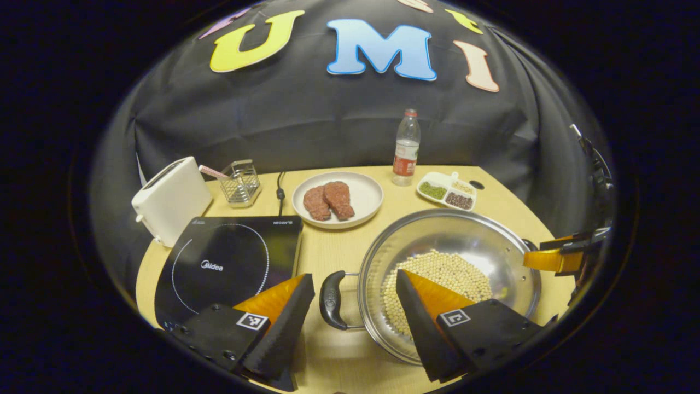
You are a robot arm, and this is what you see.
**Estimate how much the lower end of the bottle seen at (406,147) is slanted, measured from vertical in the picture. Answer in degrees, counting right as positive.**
-7

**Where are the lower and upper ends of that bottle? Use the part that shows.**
(401,185) and (410,108)

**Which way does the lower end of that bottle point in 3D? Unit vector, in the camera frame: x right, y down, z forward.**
[-0.03, 0.89, 0.45]

